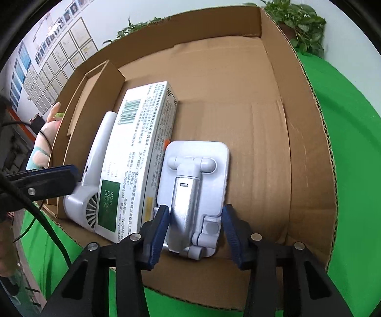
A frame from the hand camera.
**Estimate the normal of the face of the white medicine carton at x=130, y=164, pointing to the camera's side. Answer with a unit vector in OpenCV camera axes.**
x=-0.27, y=-0.32, z=-0.91

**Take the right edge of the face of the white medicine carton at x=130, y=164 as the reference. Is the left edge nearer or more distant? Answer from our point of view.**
more distant

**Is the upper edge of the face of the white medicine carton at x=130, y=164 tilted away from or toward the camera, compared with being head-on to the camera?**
away

